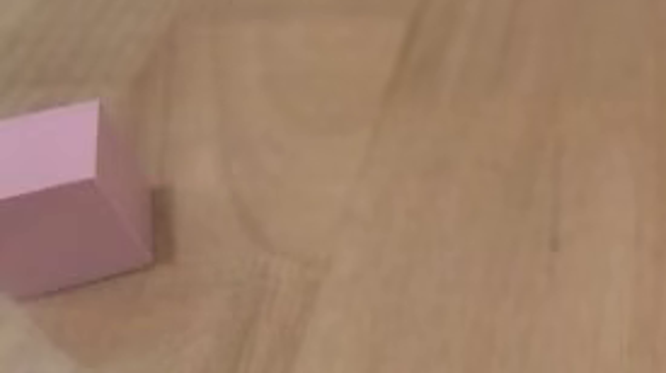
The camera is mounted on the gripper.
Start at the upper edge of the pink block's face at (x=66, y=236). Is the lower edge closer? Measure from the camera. no
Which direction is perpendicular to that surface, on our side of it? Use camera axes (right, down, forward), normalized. [0.16, 0.64, -0.75]
